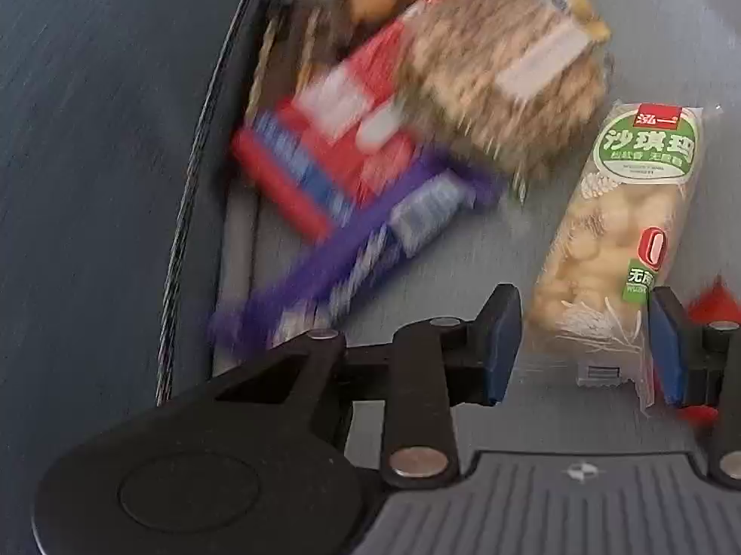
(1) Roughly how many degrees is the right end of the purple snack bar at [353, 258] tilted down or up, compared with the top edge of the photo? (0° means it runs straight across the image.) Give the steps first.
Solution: Ends: right [482, 157]; left [228, 362]
Result: 39° up.
